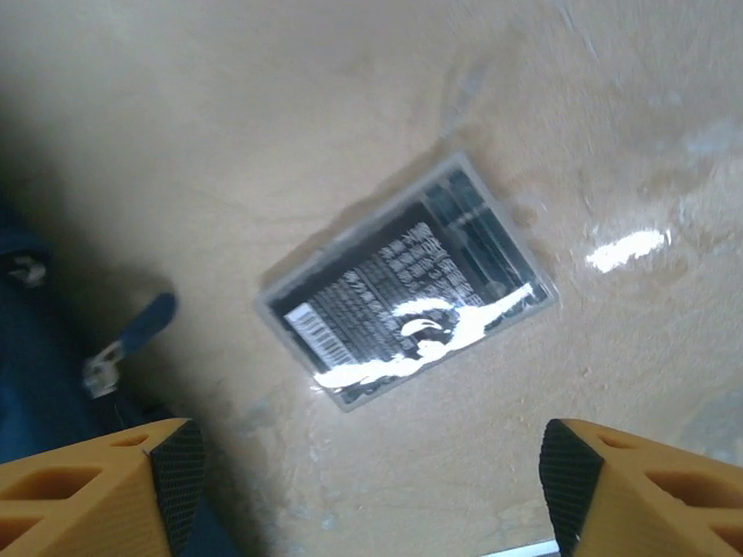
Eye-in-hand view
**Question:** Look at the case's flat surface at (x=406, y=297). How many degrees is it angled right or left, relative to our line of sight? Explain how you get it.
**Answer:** Normal (right, down, forward): x=-0.15, y=0.45, z=-0.88
Result: Left by 6°

